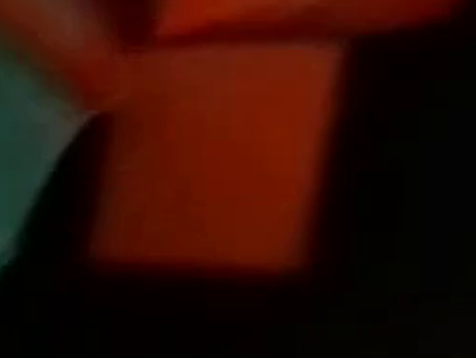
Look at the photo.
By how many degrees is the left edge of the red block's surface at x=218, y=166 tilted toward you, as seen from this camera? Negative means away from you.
-2
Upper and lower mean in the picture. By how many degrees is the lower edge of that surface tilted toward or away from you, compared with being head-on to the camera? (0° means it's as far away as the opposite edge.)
4 degrees toward
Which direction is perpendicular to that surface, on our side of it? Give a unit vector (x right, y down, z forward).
[-0.02, -0.05, -1.00]
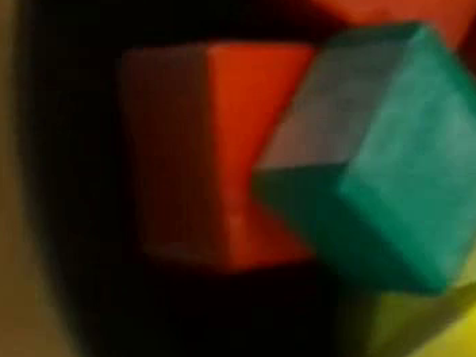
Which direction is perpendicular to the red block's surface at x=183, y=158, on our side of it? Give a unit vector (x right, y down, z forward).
[-0.79, 0.11, -0.60]
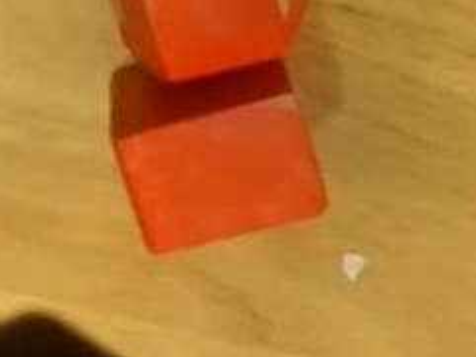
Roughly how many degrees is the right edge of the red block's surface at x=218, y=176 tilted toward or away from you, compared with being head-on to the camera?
5 degrees away
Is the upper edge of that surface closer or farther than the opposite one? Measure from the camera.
closer
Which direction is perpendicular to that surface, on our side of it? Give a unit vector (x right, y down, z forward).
[0.09, 0.41, -0.91]
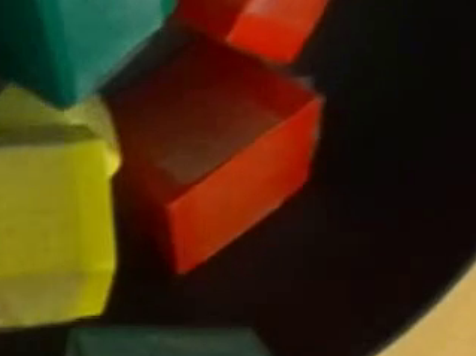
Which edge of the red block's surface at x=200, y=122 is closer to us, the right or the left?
right
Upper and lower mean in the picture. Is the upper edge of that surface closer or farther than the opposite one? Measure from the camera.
farther
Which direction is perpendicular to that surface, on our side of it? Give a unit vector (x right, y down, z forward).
[-0.13, -0.61, -0.78]
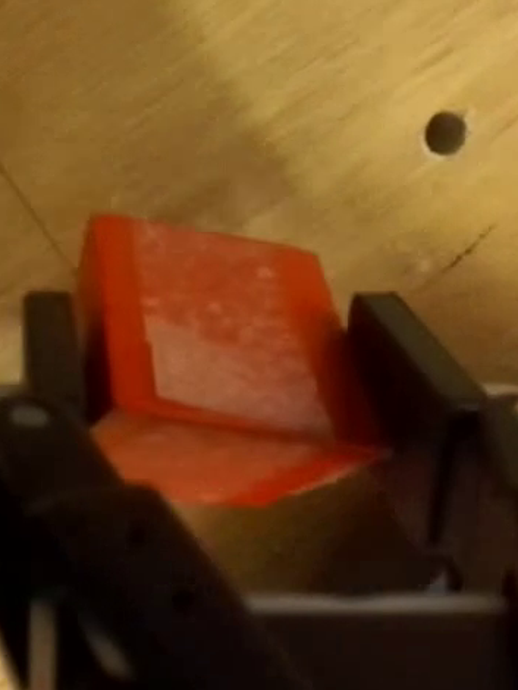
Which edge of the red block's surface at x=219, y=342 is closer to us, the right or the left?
left
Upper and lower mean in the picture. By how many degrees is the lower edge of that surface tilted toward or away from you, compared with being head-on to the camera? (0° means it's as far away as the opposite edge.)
46 degrees toward
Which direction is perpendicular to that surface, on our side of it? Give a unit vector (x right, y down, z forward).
[0.33, -0.68, -0.65]
